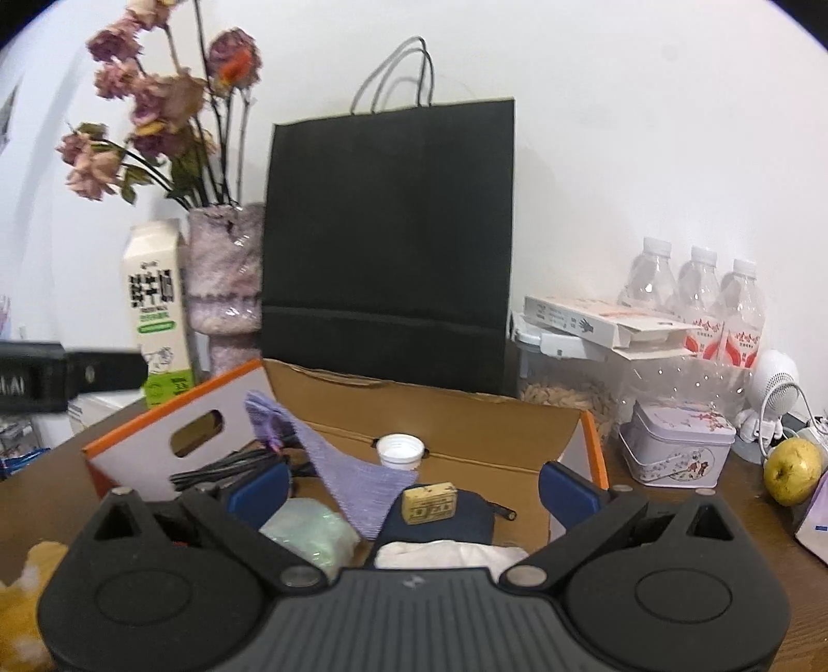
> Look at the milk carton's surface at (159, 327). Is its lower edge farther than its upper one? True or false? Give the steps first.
Normal (right, down, forward): [0.37, 0.23, -0.90]
Result: true
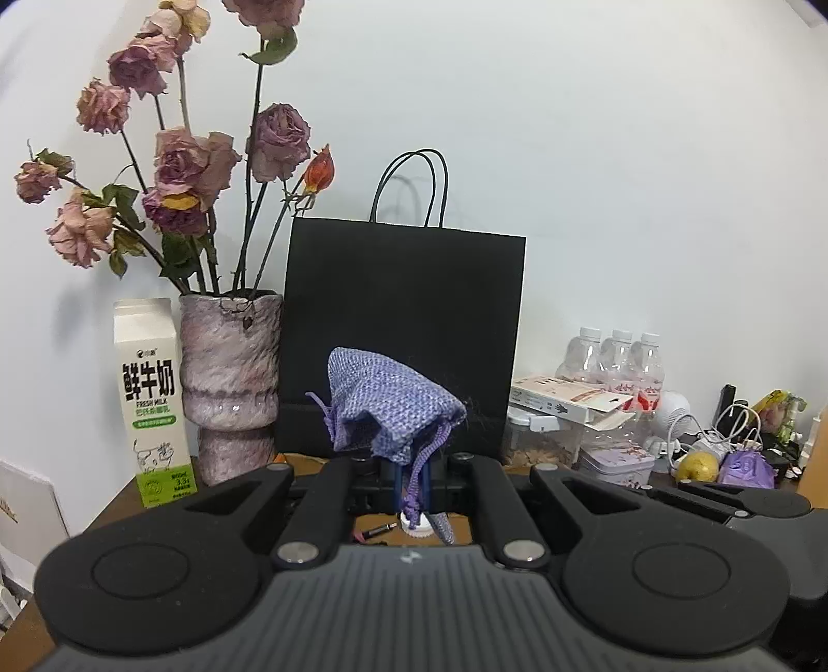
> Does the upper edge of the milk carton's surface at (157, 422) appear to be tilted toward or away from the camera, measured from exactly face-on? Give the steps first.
Normal (right, down, forward): [0.68, 0.15, -0.72]
Result: toward the camera
